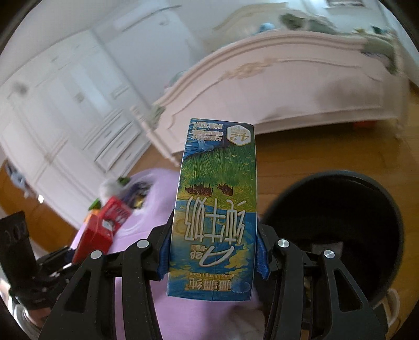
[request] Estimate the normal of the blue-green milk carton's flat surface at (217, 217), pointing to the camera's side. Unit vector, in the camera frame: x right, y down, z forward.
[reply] (0.02, -0.36, -0.93)
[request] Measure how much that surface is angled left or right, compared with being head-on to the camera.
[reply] 4° right
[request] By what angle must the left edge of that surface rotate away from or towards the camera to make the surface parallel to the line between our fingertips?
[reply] Turn it 1° away from the camera
